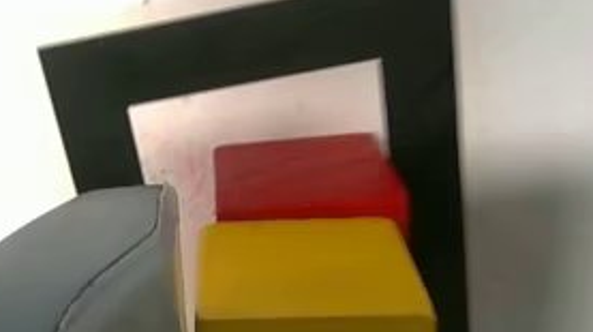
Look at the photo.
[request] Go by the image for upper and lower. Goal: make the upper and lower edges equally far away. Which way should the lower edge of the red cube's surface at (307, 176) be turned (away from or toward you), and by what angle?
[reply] Turn it 69 degrees away from me
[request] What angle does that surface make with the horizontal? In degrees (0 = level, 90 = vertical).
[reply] 89 degrees
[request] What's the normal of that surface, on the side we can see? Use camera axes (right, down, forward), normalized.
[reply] (-0.05, -0.94, -0.34)
